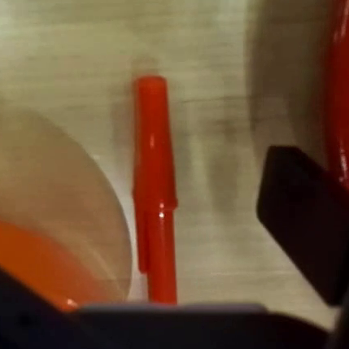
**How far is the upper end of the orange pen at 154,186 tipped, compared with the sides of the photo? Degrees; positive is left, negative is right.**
2

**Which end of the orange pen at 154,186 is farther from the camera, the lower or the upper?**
The lower end

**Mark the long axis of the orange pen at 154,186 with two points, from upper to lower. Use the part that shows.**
151,76 and 158,302

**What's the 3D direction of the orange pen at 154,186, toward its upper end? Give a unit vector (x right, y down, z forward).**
[0.00, -0.90, -0.43]

